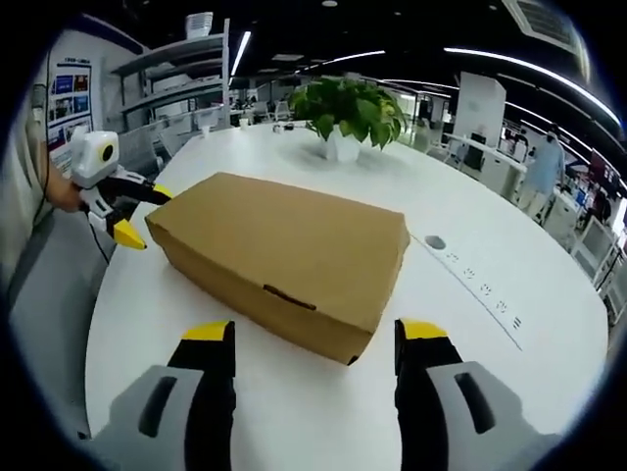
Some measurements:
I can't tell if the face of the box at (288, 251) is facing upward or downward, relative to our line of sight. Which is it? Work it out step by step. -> Normal (right, down, forward): x=0.01, y=-0.79, z=-0.62
Result: Upward.
